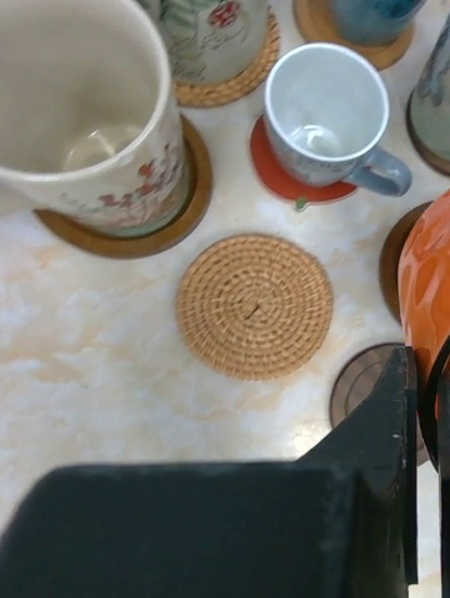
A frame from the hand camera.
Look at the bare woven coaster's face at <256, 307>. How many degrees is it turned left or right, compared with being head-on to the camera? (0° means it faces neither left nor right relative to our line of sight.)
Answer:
0 degrees.
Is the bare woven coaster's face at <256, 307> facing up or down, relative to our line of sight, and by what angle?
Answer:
6 degrees up.
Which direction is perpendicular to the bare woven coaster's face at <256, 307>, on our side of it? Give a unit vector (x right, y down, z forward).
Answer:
[-0.05, -0.11, -0.99]
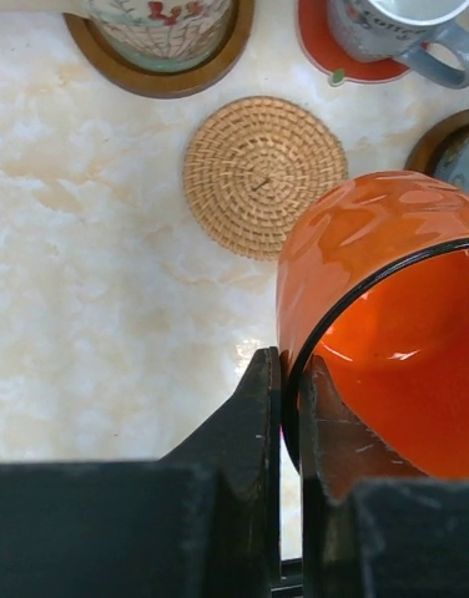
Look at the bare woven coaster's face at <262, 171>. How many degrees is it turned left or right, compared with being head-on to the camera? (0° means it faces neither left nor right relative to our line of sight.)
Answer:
7 degrees right.
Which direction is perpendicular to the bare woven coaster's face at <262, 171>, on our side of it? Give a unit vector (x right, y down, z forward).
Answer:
[0.06, 0.08, -0.99]
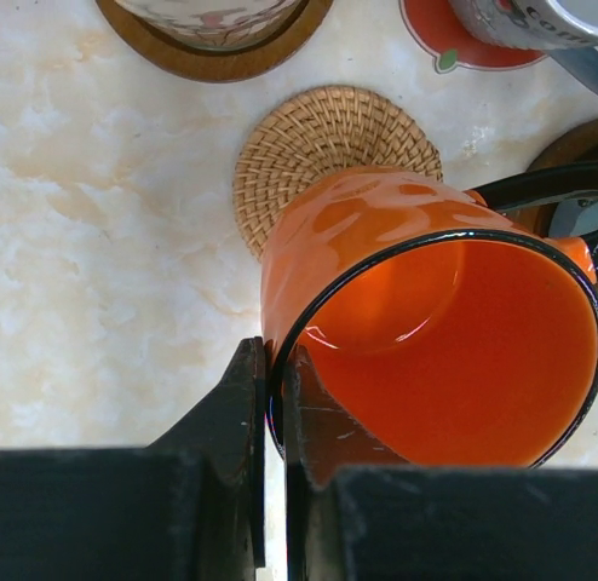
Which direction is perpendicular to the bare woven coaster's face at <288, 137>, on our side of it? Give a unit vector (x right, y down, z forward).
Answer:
[0.11, 0.27, -0.96]
